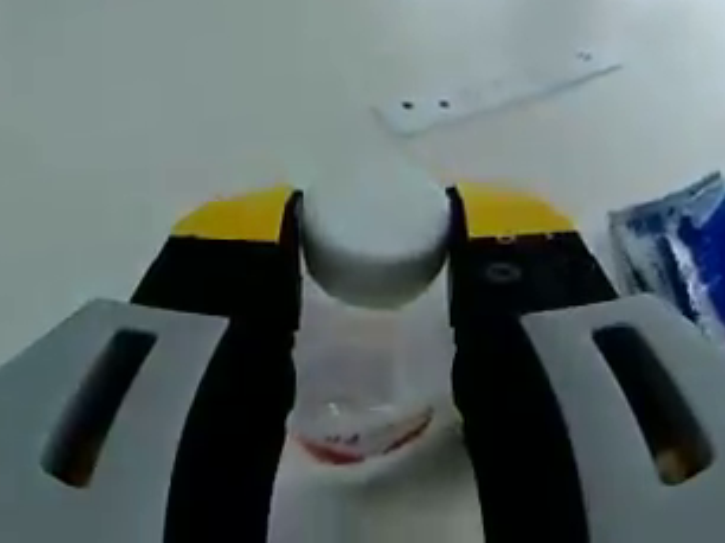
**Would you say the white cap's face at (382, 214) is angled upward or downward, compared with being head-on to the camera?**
upward

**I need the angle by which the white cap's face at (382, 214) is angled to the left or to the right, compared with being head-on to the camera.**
2° to the right

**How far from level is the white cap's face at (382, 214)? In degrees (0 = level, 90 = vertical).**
13°

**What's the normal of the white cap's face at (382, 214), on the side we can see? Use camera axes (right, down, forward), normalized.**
x=0.00, y=-0.40, z=-0.92

